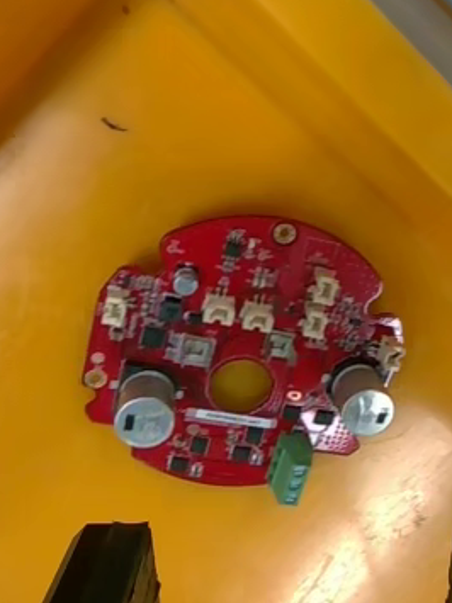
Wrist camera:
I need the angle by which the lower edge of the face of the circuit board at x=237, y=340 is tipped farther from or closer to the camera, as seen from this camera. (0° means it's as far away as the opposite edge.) 28 degrees farther
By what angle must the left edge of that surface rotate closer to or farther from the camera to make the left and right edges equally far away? Turn it 4 degrees farther from the camera
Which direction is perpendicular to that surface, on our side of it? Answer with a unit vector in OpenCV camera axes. (0.05, 0.42, -0.91)
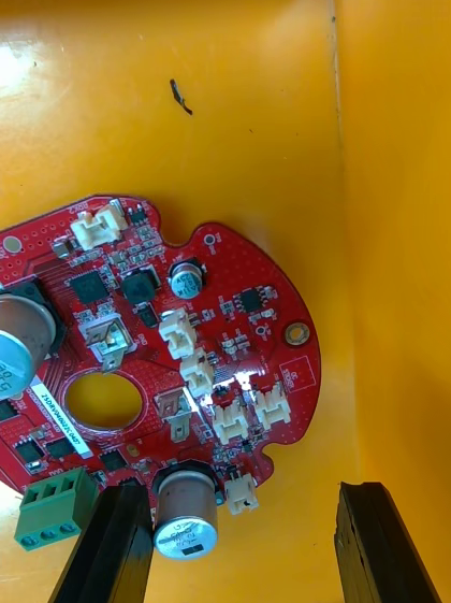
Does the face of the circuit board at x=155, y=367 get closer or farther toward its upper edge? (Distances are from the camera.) Closer
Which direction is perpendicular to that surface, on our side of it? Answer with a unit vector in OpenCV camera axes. (0.06, 0.43, -0.90)
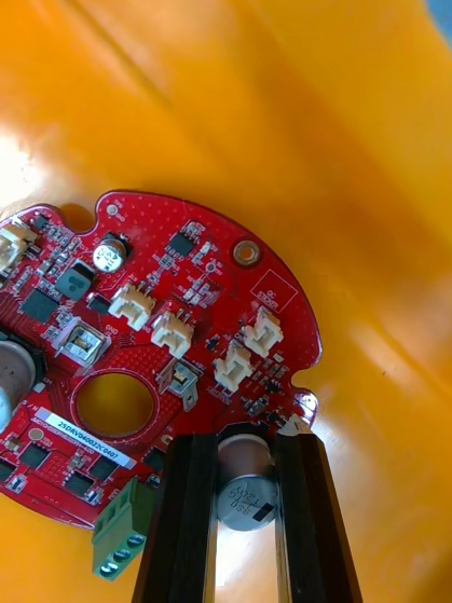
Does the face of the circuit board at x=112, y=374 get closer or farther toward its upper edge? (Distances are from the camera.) Closer
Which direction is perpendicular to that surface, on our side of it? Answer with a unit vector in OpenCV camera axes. (0.10, 0.32, -0.94)
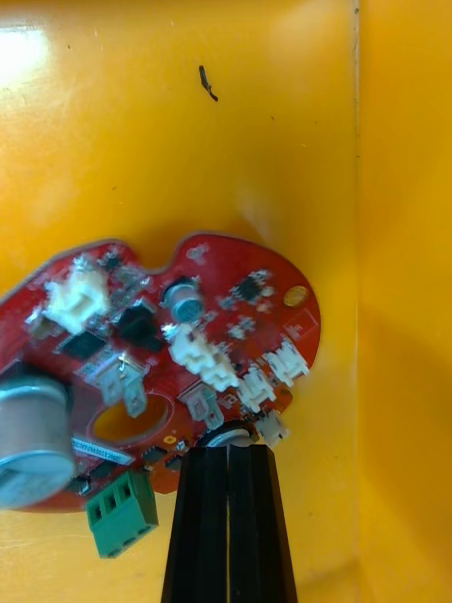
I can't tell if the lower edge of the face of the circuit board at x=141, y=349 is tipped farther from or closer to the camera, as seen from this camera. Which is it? Farther
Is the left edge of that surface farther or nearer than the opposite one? Nearer
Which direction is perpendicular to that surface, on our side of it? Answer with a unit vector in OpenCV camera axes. (0.30, 0.51, -0.81)
